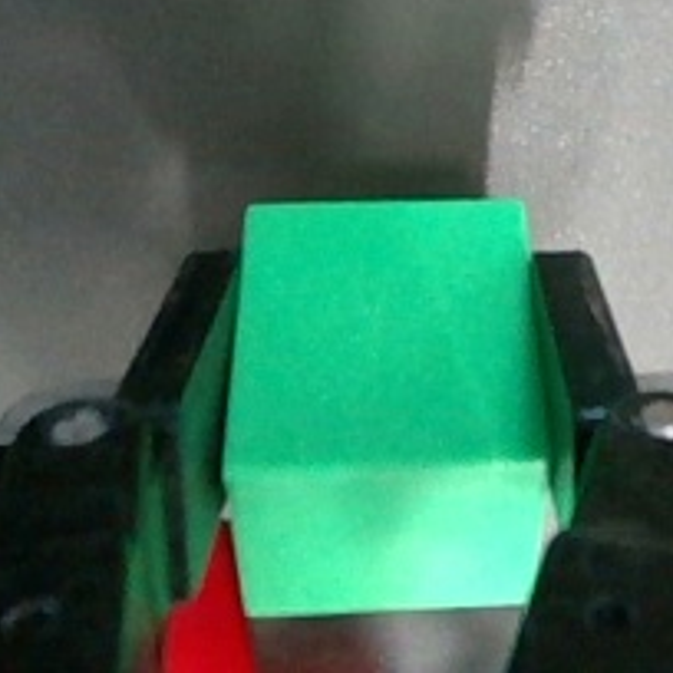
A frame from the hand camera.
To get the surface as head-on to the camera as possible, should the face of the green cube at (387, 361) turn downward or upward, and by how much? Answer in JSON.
{"turn": "down", "degrees": 31}

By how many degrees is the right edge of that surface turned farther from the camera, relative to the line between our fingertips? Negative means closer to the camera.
3

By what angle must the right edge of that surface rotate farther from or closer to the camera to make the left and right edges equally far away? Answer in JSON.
{"turn": "farther", "degrees": 1}

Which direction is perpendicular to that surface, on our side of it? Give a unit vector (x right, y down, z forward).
[-0.04, -0.53, -0.85]

